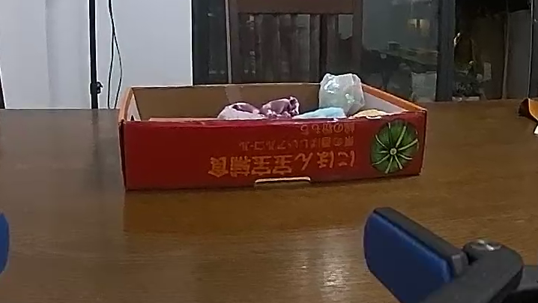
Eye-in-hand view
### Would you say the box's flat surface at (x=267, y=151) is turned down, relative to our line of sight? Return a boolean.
true

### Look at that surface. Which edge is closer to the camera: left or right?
the left edge

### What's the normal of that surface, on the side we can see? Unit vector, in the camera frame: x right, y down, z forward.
[0.21, 0.31, -0.93]

